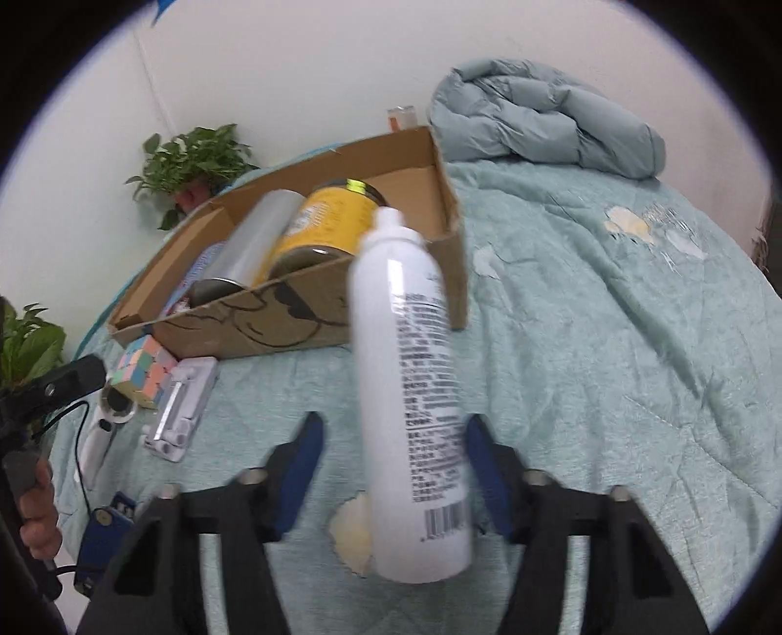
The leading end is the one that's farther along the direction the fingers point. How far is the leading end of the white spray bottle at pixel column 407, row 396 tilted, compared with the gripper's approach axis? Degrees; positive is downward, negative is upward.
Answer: -57
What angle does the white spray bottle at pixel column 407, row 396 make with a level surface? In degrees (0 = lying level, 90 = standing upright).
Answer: 24°.
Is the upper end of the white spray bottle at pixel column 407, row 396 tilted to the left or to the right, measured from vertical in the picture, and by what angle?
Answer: 6° left.
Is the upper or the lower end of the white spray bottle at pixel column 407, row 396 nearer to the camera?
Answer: Lower.
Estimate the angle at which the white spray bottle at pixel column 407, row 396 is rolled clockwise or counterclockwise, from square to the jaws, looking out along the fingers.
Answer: 7° CCW.
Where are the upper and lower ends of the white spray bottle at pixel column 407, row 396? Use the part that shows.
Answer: column 386, row 207 and column 426, row 583
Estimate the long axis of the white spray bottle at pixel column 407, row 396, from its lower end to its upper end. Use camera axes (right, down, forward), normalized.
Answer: x=-0.09, y=-0.92, z=0.37
